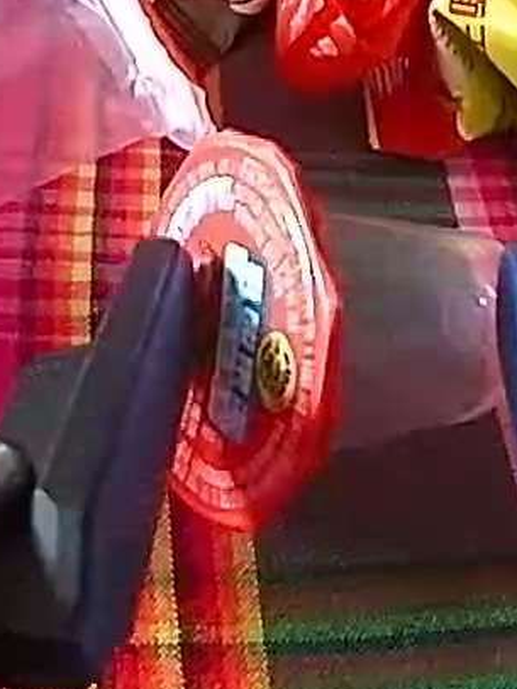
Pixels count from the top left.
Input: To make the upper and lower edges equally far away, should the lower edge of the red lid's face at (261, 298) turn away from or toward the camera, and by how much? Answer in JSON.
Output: {"turn": "away", "degrees": 3}
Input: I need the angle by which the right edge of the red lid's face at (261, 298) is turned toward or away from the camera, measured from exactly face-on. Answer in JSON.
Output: {"direction": "toward", "degrees": 51}
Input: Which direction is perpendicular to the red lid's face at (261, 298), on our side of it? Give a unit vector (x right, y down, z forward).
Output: (-0.78, 0.00, -0.62)
